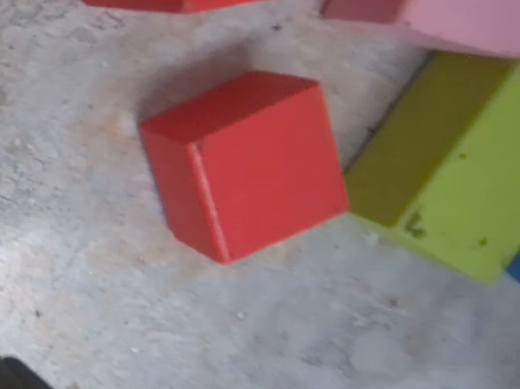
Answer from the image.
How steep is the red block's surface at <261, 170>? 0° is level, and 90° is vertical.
2 degrees.

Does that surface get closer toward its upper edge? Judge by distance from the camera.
Yes.

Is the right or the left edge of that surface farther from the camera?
Right.

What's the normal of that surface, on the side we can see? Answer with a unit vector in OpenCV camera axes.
x=0.67, y=0.31, z=-0.67

